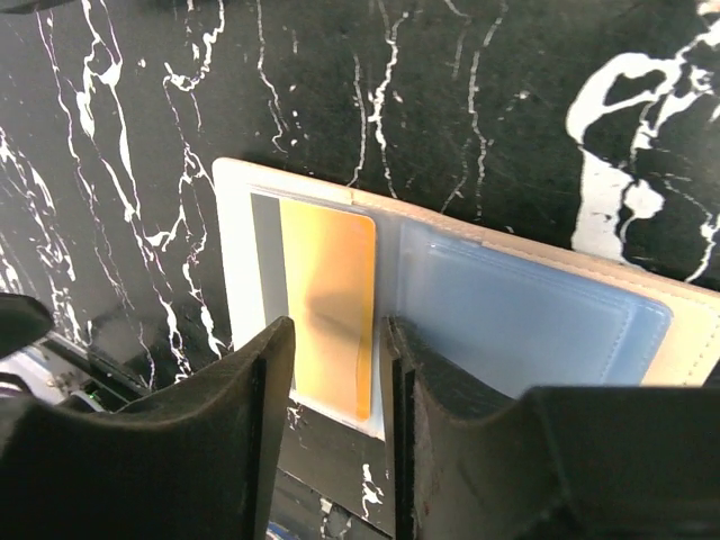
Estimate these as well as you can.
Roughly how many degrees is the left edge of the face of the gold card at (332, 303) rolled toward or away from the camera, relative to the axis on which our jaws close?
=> away by 35 degrees
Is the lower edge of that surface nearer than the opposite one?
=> no
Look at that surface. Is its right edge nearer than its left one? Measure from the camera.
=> yes
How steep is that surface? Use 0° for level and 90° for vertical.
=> 2 degrees
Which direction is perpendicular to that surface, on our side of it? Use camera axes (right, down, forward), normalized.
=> x=-0.55, y=0.40, z=-0.73
